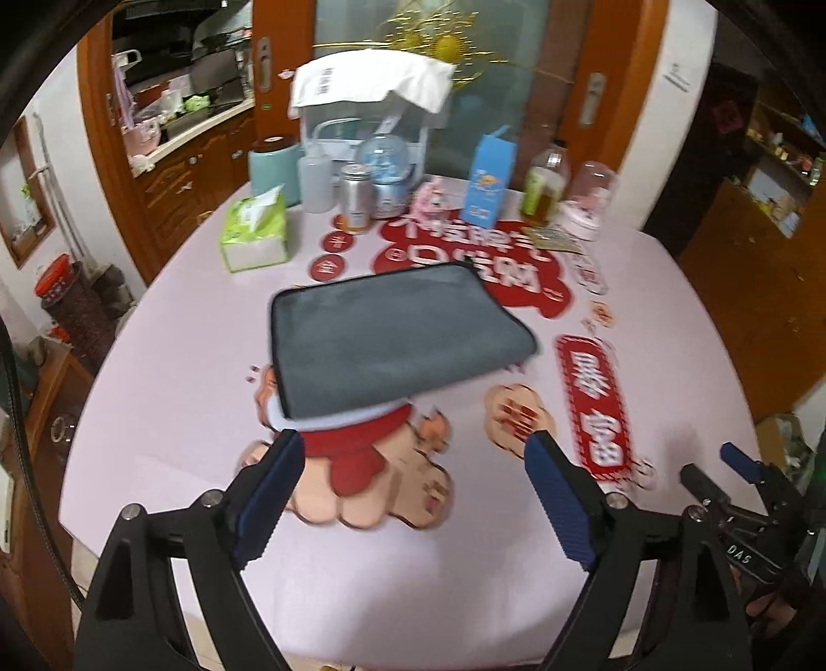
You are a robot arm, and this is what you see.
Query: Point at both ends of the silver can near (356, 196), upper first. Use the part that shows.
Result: (355, 161) and (358, 232)
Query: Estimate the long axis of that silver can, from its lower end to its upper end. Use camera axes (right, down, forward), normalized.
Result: (0.03, -0.73, -0.69)
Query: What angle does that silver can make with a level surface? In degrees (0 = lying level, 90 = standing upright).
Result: 81°
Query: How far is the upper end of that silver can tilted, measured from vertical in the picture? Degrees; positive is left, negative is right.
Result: 3
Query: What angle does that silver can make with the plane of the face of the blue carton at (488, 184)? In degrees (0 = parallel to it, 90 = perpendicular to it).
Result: 6°
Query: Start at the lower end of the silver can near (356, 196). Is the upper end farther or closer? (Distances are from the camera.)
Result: closer
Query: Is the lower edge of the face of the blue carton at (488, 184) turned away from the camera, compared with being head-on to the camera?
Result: yes
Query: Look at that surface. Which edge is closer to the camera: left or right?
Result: right
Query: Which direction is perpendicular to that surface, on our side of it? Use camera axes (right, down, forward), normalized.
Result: (-0.41, 0.69, -0.60)
